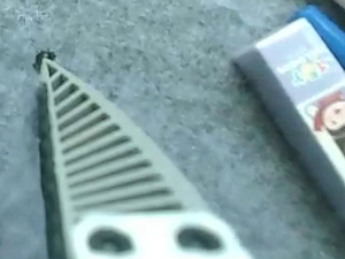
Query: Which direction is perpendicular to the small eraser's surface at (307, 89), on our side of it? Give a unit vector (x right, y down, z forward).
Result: [0.25, -0.04, -0.97]
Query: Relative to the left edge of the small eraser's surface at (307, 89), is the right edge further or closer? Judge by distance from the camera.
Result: Further.
